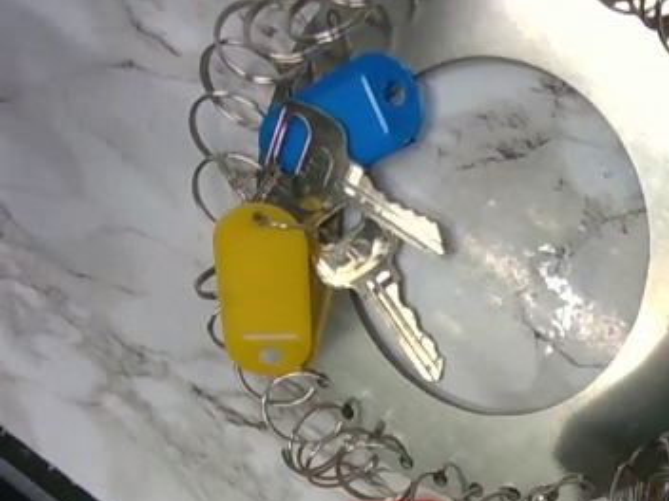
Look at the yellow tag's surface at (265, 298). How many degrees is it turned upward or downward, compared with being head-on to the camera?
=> Down by 22 deg
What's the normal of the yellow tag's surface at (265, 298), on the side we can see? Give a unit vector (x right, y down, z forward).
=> [0.05, 0.32, -0.94]
